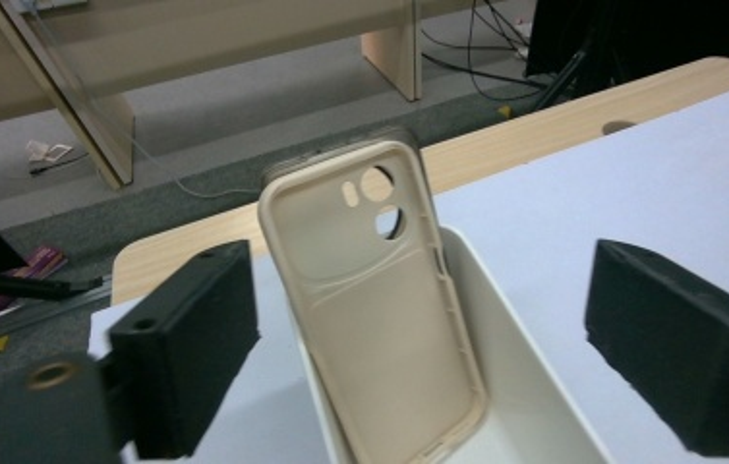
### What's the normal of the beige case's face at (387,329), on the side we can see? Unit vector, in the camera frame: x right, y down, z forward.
(0.39, 0.06, -0.92)

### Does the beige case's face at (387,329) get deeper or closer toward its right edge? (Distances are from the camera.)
Deeper

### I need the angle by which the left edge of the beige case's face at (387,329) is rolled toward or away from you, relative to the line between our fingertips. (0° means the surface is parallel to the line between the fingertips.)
26° toward

